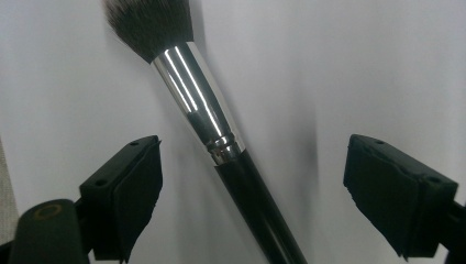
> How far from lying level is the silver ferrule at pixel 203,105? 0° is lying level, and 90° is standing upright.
1°
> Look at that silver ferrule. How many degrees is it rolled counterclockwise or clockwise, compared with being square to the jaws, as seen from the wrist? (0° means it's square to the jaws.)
counterclockwise by 29°
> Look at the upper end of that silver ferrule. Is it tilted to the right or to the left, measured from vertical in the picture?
to the left
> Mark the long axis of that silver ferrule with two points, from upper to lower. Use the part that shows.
172,47 and 233,159
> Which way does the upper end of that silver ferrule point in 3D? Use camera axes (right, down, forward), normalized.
x=-0.47, y=-0.87, z=-0.11
